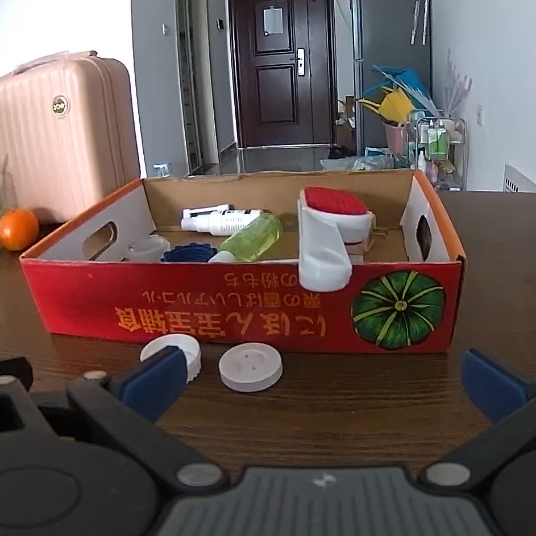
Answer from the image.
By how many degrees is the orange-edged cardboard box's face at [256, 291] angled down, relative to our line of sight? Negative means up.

34

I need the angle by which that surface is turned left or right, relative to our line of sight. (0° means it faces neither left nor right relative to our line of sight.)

14° left.

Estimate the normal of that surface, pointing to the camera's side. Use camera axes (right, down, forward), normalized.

[-0.19, 0.49, -0.85]

